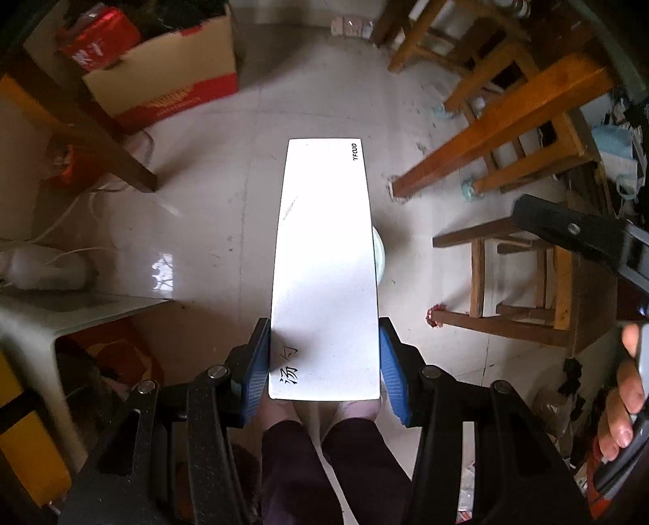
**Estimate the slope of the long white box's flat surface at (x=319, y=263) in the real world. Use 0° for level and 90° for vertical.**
22 deg.

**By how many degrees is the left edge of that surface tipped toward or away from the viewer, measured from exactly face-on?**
Away from the viewer by 2 deg.

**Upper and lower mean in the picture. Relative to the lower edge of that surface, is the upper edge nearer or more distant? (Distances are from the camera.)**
More distant.

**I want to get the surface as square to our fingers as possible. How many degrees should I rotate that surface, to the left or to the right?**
Turn it to the right by 2 deg.

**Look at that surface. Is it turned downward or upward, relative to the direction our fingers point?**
Upward.

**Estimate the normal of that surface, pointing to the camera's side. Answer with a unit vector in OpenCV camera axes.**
(-0.02, -0.37, -0.93)

